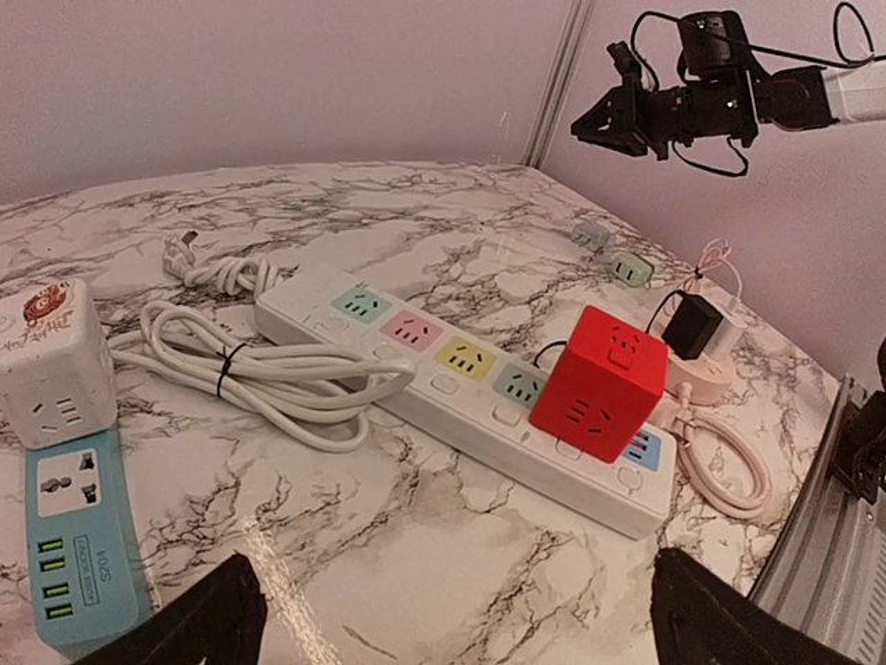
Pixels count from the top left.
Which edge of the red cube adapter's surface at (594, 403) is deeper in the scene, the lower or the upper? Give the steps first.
Normal (right, down, forward): (-0.45, 0.44, -0.78)
Result: The lower edge
